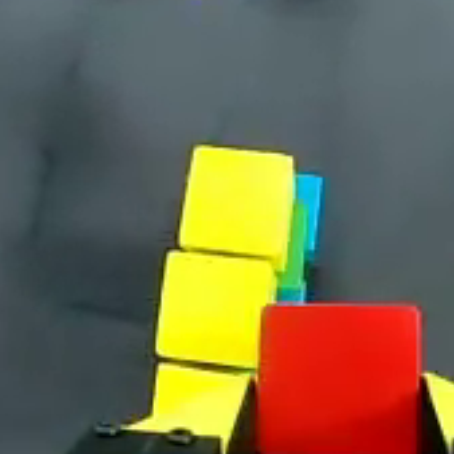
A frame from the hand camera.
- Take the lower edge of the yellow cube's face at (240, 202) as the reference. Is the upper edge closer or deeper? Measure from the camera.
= Deeper.
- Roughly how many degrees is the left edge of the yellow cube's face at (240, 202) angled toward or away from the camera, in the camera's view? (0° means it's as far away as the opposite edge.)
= Away by 6 degrees.
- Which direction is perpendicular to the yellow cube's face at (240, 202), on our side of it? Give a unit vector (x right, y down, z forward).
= [-0.12, -0.19, -0.97]
